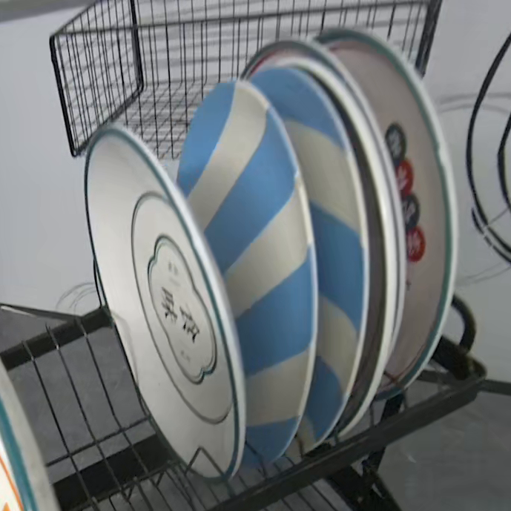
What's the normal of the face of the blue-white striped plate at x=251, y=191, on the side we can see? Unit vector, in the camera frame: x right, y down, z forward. [-0.87, 0.00, -0.50]
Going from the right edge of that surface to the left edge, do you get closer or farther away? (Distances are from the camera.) farther away
